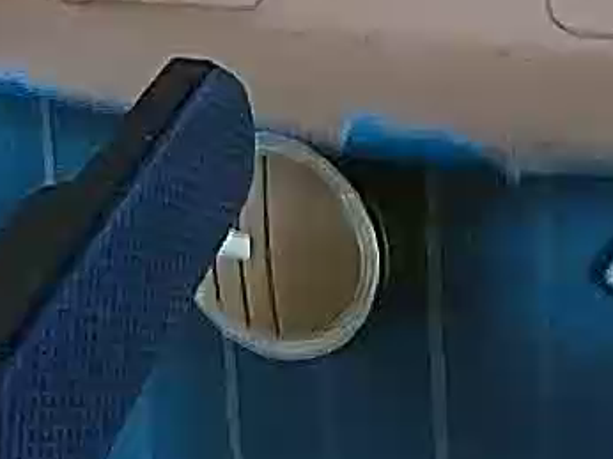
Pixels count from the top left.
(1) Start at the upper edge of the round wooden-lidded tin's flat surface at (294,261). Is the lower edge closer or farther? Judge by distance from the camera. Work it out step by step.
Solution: Normal (right, down, forward): [-0.44, 0.20, -0.87]
Result: farther
